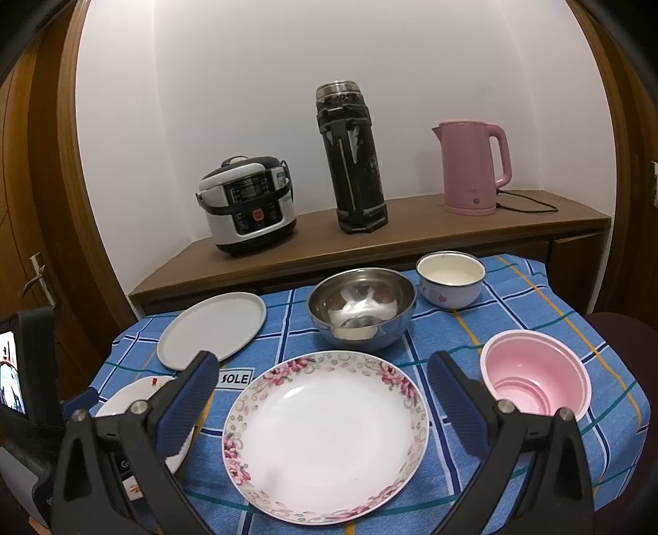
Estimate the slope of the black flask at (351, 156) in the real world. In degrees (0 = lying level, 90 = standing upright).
89°.
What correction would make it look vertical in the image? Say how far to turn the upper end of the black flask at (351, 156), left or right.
Turn it right by 12°.
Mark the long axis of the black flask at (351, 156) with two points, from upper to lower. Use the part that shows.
(333, 81) and (365, 233)
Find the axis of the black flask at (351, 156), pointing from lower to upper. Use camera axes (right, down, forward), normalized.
(-0.20, -0.90, -0.39)
